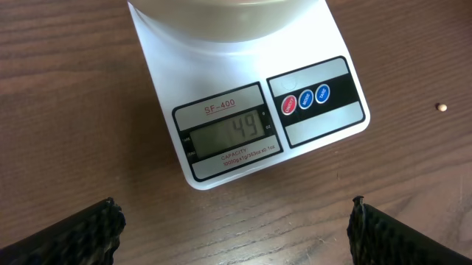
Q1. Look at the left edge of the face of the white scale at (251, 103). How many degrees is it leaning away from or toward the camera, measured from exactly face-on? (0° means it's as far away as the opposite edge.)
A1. toward the camera by 11 deg

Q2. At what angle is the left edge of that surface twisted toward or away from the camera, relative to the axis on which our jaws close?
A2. toward the camera by 8 deg

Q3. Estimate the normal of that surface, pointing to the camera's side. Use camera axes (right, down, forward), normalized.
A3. (0.13, -0.04, -0.99)

